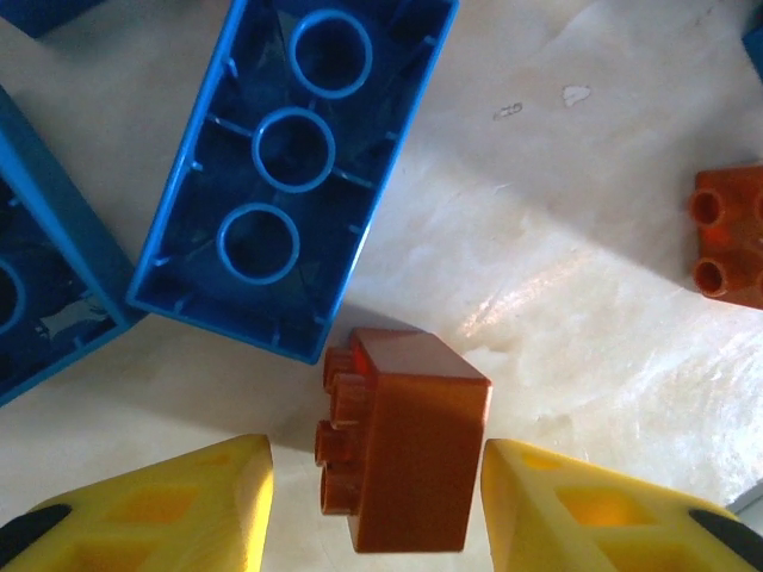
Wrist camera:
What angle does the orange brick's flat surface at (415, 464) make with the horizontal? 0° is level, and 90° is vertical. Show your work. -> Normal (right, down, forward): (0.16, 0.13, -0.98)
Up: (0.20, 0.15, -0.97)
Result: 2 degrees
